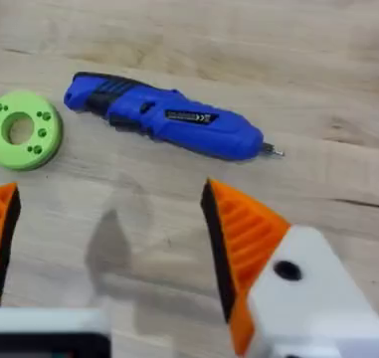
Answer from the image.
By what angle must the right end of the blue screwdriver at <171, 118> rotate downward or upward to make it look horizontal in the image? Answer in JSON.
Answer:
{"turn": "up", "degrees": 18}
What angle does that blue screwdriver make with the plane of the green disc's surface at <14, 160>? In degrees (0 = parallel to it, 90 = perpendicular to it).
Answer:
2 deg.
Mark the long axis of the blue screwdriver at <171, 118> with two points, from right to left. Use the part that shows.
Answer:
<283, 155> and <68, 84>
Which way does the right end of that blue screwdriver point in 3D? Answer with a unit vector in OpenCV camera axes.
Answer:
x=0.94, y=0.35, z=-0.01
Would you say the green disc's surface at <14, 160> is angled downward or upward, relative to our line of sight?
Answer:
Up.
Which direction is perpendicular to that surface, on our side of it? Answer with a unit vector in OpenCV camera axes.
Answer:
x=0.08, y=-0.16, z=-0.98
